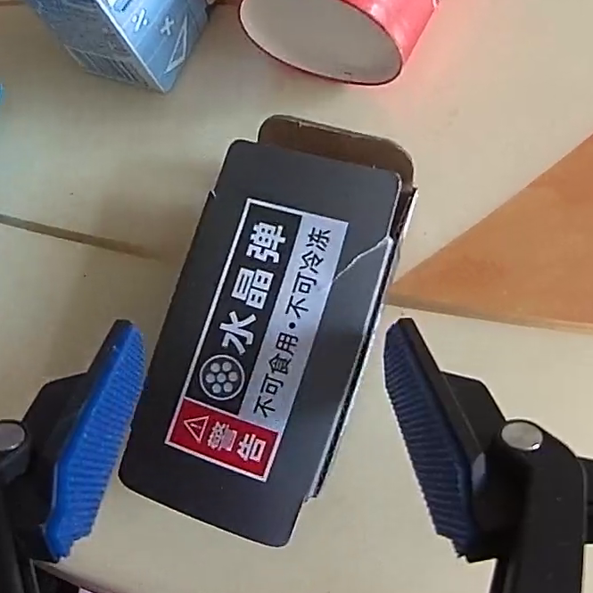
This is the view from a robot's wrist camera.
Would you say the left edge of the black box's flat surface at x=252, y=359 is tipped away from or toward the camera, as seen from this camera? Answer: Away
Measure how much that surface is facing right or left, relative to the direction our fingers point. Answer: 14 deg left
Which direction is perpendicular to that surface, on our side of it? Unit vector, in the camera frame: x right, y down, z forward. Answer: x=-0.15, y=-0.09, z=-0.98
